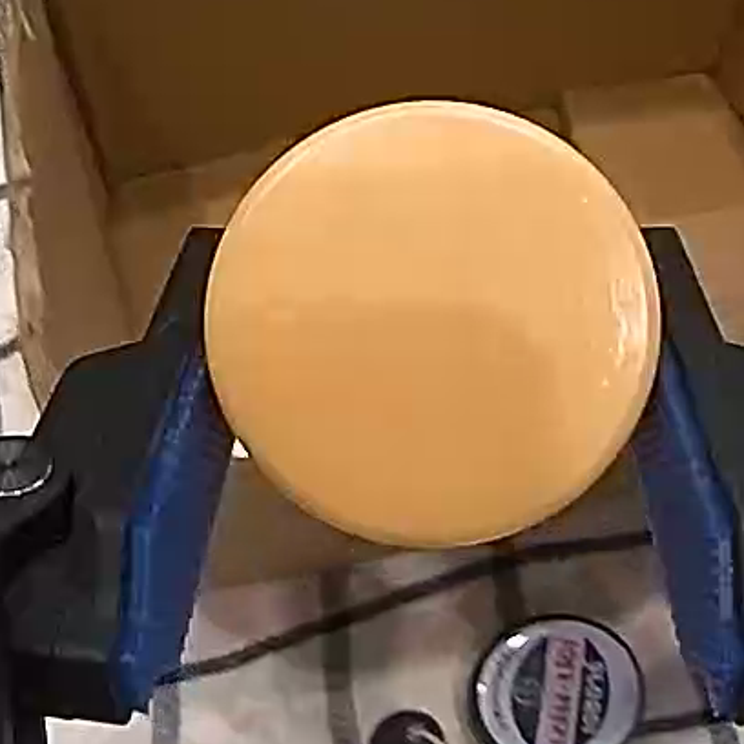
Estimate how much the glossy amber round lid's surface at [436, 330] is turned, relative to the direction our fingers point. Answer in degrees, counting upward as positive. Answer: 29
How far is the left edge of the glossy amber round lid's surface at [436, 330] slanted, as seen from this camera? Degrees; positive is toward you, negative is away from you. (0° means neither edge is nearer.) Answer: 9
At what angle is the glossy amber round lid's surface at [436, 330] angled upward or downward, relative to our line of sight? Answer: Downward by 4°.
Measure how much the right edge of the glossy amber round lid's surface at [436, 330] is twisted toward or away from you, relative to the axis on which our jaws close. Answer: Away from me by 8°.
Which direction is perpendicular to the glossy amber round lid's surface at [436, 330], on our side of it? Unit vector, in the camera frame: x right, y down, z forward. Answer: [0.10, 0.11, -0.99]
